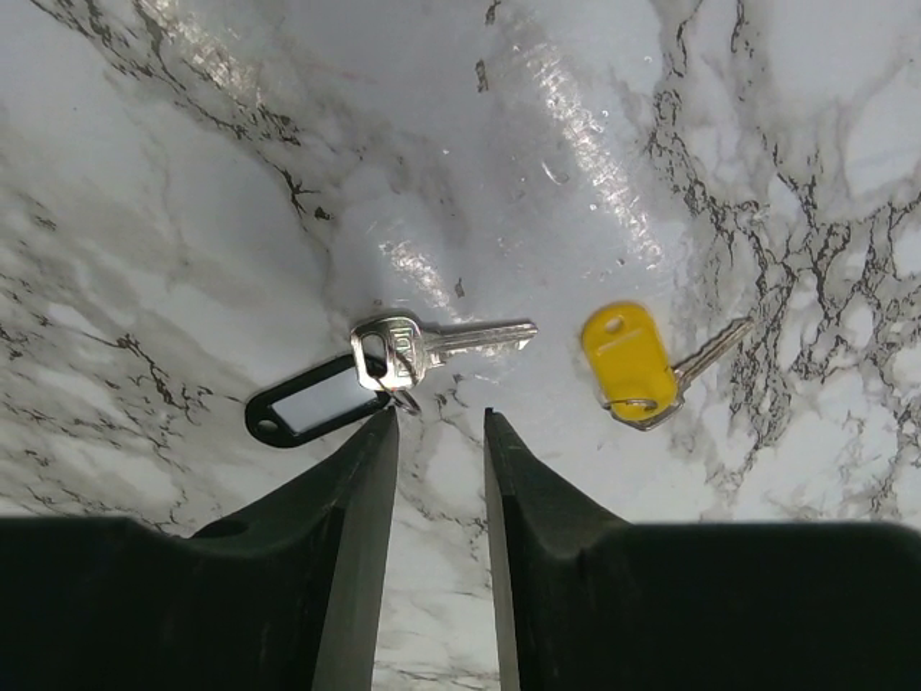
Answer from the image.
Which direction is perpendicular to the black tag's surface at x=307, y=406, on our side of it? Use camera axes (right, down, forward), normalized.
x=0.15, y=0.58, z=-0.80

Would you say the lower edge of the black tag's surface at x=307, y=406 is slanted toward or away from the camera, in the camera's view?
Away

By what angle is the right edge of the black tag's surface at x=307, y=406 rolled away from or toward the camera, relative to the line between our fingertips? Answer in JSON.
{"direction": "away", "degrees": 9}

